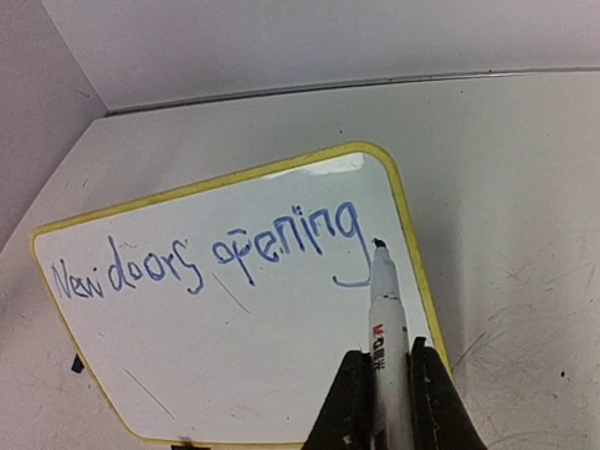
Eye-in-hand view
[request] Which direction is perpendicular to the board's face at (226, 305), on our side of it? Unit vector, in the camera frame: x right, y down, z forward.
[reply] x=-0.24, y=0.33, z=-0.91
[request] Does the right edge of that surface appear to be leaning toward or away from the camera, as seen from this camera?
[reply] Toward the camera
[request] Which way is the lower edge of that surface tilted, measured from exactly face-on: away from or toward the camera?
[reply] Away from the camera
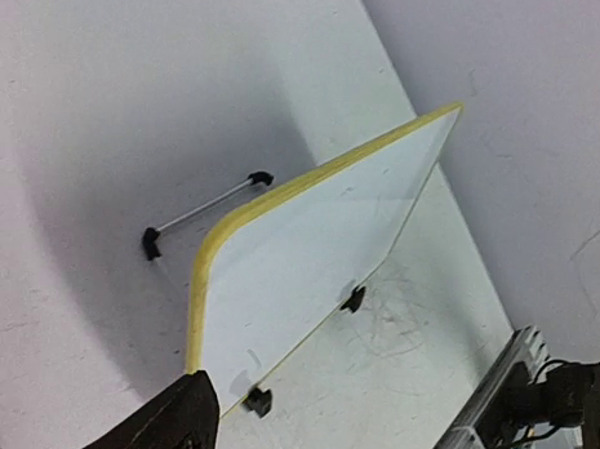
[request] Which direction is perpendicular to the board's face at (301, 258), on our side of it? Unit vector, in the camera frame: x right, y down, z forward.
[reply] x=0.75, y=0.56, z=-0.35
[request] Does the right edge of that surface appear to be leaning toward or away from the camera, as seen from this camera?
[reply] Away from the camera
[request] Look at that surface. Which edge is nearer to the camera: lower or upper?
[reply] The upper edge
